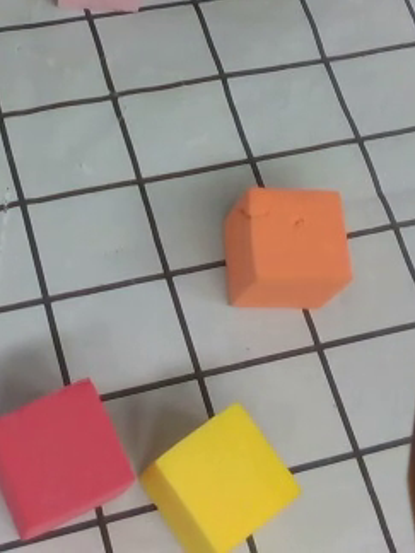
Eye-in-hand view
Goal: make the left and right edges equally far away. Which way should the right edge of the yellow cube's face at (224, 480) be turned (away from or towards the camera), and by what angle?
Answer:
Turn it 15° towards the camera
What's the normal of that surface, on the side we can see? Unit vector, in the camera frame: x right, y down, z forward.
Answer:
[0.23, -0.32, -0.92]
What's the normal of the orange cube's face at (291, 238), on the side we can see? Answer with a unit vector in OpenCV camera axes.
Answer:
[0.22, -0.32, -0.92]
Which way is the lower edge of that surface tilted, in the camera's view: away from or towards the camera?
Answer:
Towards
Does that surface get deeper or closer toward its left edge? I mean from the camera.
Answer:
Closer
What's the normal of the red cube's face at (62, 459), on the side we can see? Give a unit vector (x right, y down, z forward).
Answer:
[0.25, -0.29, -0.92]
